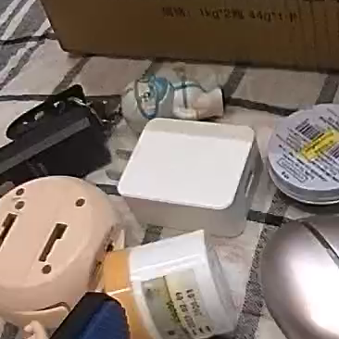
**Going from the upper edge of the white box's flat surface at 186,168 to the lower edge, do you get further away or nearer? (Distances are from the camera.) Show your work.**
Normal (right, down, forward): (-0.29, -0.60, -0.75)
Result: nearer

